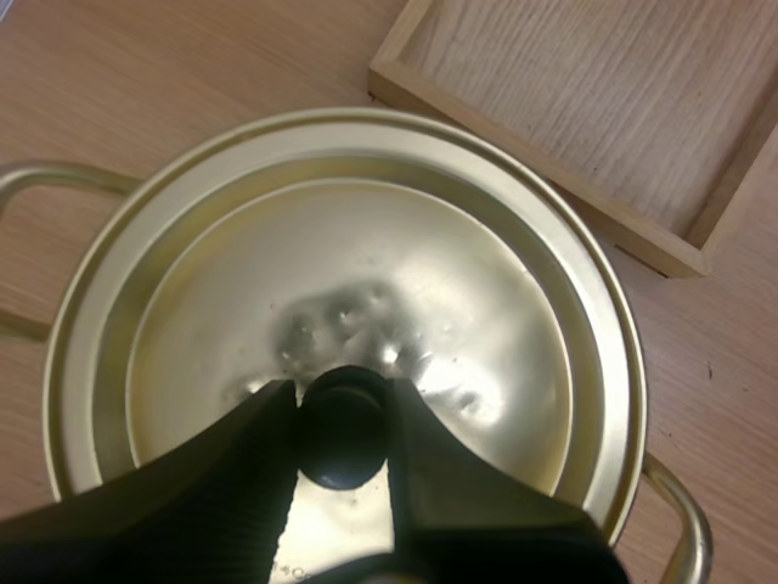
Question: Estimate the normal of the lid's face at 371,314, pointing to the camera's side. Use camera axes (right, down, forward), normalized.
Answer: (0.00, 0.03, -1.00)

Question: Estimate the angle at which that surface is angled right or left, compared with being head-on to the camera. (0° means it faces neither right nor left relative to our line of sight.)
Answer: Left by 2°.

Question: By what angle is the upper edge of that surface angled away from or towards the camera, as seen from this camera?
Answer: Towards by 5°.

